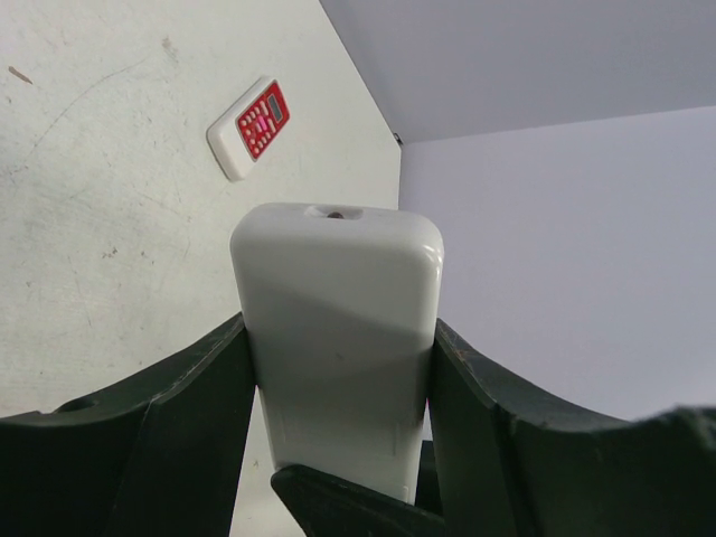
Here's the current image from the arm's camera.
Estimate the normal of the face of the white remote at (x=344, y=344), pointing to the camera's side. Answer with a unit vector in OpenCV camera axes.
x=-0.14, y=0.51, z=-0.85
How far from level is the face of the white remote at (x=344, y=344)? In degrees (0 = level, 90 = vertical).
80°
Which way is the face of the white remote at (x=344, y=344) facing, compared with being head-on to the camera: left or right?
left
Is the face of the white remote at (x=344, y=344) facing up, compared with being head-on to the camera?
no
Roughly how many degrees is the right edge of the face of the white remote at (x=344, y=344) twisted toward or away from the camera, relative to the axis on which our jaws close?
toward the camera by 7°
